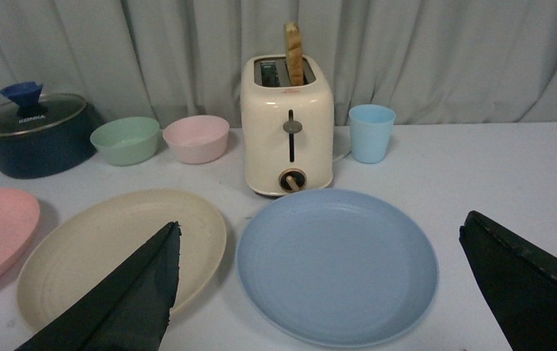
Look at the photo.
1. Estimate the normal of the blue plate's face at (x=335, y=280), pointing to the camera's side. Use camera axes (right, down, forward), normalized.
[-0.04, -0.81, -0.58]
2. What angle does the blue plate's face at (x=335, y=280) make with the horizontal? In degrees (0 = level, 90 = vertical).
2 deg
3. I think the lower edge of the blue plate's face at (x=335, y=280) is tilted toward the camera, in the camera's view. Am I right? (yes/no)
yes
